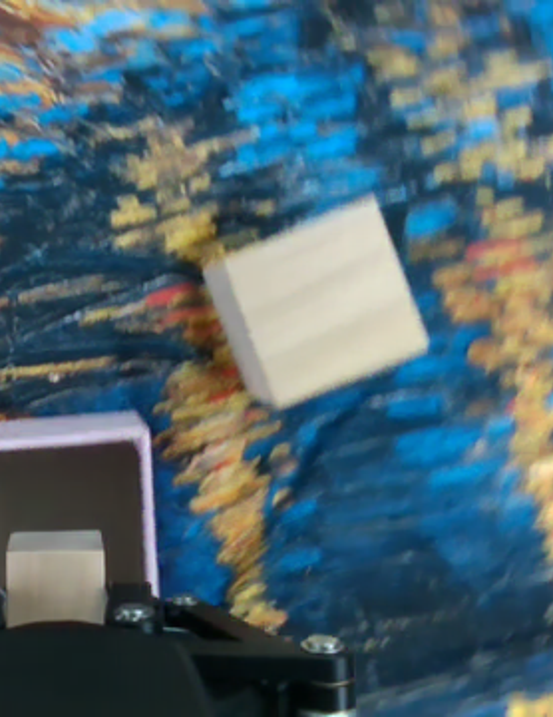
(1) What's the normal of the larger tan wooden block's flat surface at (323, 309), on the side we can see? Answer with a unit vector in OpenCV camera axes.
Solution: x=0.21, y=0.05, z=-0.98
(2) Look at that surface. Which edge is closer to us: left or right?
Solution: Left
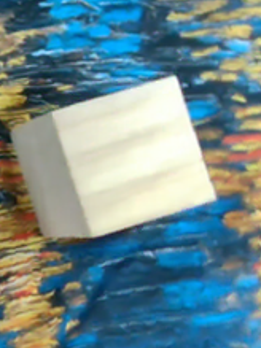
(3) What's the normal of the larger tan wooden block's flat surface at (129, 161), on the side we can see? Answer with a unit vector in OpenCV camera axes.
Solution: x=0.45, y=-0.11, z=-0.89
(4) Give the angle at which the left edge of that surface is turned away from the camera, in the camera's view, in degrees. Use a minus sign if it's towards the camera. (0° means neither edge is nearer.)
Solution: -27
